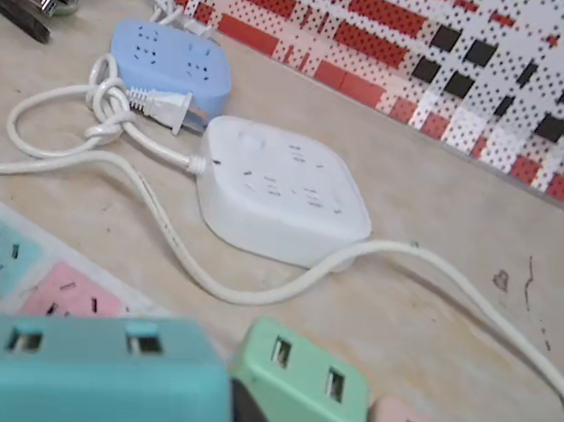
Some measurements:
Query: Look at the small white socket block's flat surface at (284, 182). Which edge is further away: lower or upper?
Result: the upper edge
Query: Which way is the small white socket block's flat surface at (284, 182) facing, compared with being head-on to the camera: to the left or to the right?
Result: to the right
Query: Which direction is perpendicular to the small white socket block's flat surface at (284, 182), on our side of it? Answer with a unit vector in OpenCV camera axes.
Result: (0.41, -0.73, -0.55)
